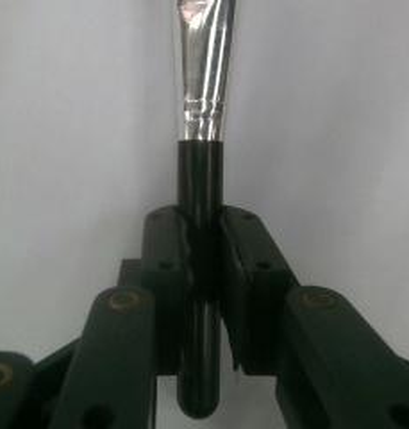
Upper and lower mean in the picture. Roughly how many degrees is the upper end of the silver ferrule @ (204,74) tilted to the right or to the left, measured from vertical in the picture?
Right by 2 degrees

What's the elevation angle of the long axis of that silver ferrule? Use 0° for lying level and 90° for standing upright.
6 degrees

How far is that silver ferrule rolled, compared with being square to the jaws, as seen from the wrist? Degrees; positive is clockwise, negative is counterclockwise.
1

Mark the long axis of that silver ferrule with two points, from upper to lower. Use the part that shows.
(206,0) and (201,140)

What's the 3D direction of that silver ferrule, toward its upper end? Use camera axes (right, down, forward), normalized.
(0.04, -0.99, -0.11)

